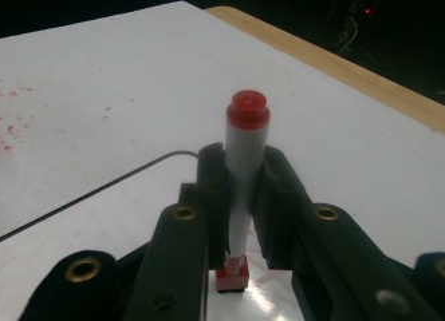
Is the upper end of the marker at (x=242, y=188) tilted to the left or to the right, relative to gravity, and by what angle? left by 7 degrees
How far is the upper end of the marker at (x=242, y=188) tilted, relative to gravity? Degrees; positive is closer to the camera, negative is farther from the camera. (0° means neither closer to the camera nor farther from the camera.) -8
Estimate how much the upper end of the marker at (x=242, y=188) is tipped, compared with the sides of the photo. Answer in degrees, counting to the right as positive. 4
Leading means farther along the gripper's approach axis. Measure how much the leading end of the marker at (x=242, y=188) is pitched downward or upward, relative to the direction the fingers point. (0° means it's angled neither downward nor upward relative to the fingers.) down by 71 degrees
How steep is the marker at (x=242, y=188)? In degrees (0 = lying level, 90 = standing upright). 80 degrees
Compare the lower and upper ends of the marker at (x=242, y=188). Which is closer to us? upper
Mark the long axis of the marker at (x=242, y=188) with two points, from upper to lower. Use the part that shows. (x=249, y=90) and (x=234, y=292)
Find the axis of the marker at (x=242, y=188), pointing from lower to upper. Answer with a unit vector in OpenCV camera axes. x=0.01, y=-0.80, z=-0.60
